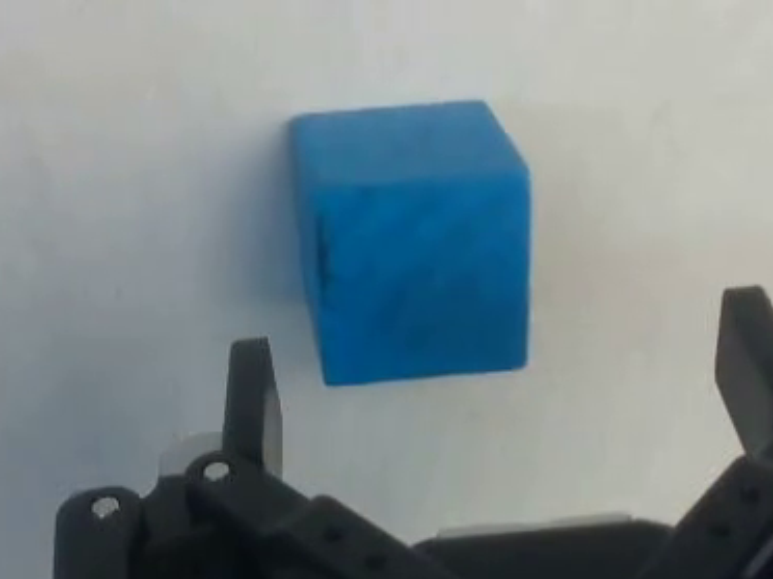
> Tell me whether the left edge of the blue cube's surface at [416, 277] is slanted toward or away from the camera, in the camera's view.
Toward.
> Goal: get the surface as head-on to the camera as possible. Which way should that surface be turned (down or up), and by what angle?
Turn it up by 25 degrees.
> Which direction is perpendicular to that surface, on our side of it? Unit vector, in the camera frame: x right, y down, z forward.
(0.14, 0.42, -0.90)
